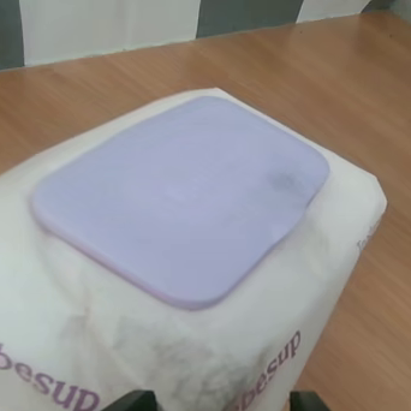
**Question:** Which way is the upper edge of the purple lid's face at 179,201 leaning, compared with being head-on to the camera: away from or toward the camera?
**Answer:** Away

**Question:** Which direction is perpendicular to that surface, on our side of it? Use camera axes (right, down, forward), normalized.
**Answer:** (0.17, -0.68, -0.71)

